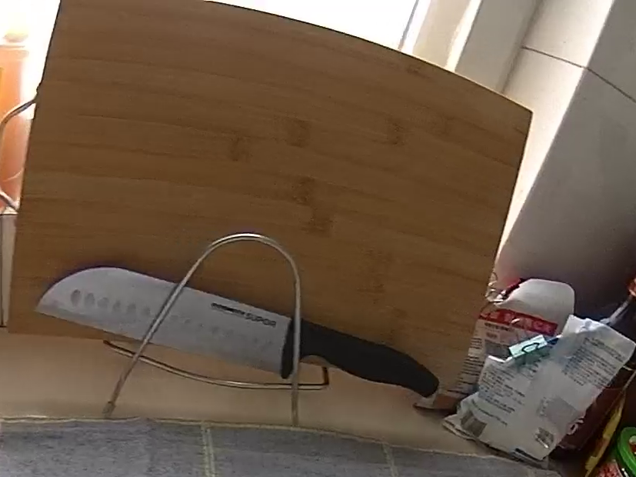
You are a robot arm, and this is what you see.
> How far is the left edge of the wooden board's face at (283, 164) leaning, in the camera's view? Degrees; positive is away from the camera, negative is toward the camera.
-14
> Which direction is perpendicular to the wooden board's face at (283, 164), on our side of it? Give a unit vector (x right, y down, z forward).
x=0.30, y=0.11, z=-0.95
